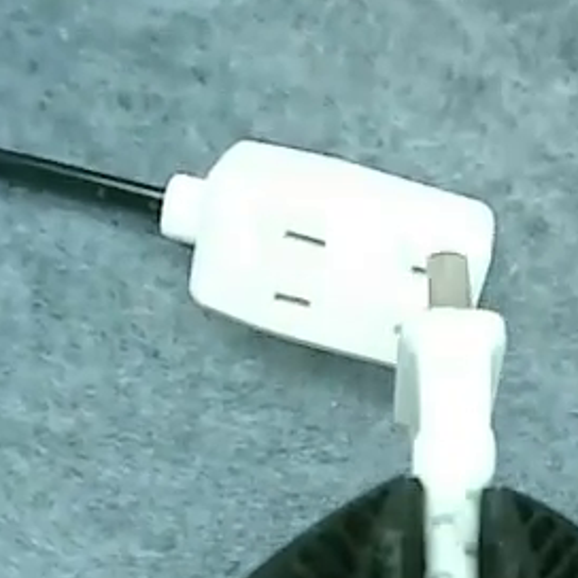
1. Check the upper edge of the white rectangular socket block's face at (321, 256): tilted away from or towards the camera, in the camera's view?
Towards the camera
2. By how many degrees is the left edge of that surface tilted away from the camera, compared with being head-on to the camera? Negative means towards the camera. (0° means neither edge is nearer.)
16
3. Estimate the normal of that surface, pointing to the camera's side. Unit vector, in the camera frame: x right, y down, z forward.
[-0.28, 0.38, -0.88]
